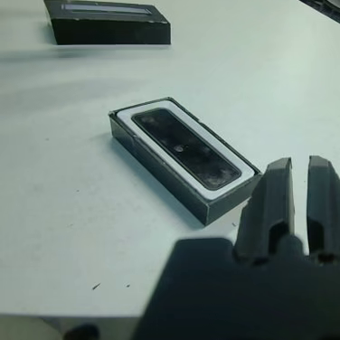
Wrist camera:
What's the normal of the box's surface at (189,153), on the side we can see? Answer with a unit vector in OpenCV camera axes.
[0.00, -0.69, -0.73]
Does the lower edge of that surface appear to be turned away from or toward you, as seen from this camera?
toward
